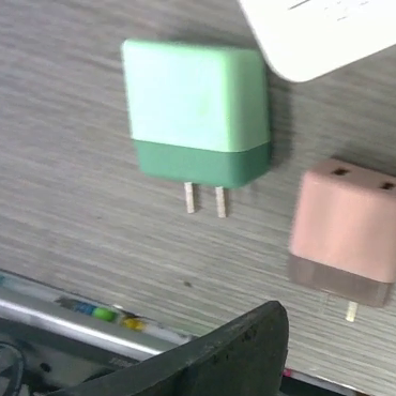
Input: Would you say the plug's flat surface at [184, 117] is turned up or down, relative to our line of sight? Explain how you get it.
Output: Normal (right, down, forward): [-0.50, 0.28, -0.82]
Result: Down
